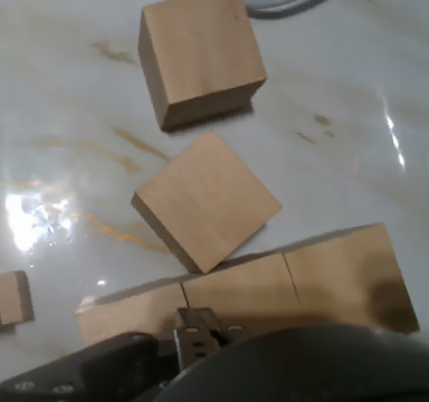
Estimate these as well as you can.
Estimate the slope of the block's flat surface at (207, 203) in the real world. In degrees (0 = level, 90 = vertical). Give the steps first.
Normal (right, down, forward): x=0.20, y=-0.12, z=-0.97
Up: x=0.21, y=-0.12, z=-0.97
Result: 1°.
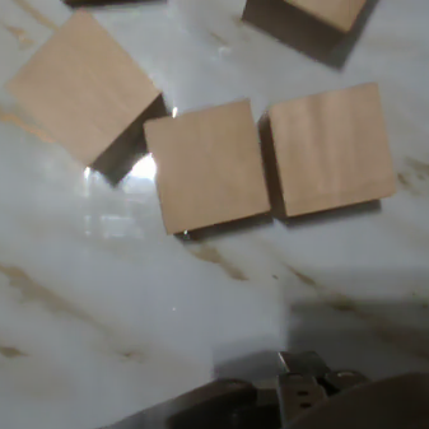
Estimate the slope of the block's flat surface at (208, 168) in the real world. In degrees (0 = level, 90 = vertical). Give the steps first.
Normal (right, down, forward): x=0.05, y=0.00, z=-1.00
Up: x=0.05, y=0.00, z=-1.00
Result: 0°.
